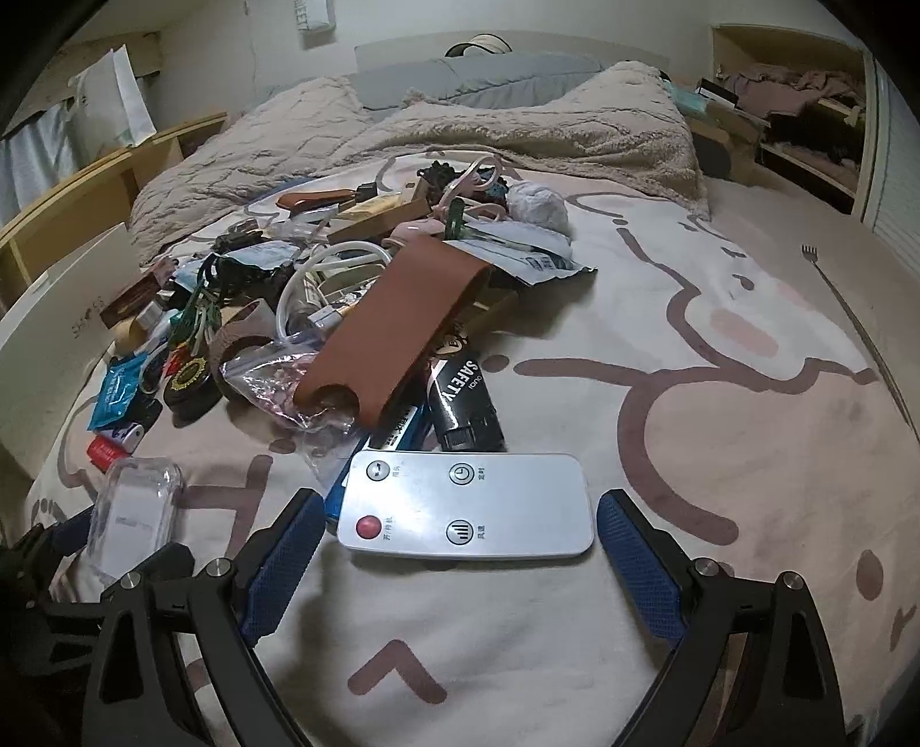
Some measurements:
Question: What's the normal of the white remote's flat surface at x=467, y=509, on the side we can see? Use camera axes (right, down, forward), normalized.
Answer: x=-0.06, y=-0.69, z=-0.72

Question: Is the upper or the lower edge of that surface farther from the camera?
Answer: Upper

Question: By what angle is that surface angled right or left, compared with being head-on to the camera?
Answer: 3° left

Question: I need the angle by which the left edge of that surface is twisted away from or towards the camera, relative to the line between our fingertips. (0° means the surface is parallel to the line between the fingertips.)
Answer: 3° away

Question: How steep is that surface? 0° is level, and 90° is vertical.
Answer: 5°

